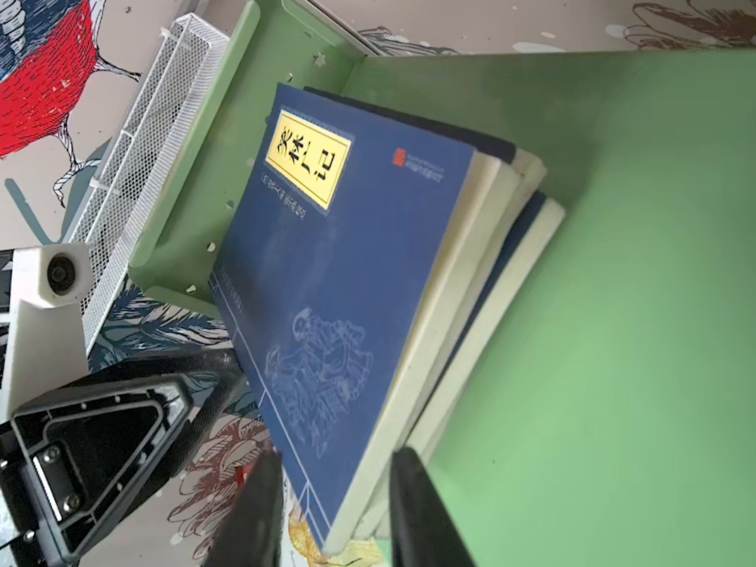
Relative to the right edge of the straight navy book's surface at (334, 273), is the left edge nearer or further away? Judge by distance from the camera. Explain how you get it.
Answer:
Normal (right, down, forward): [-0.78, -0.16, -0.60]
Result: Further away
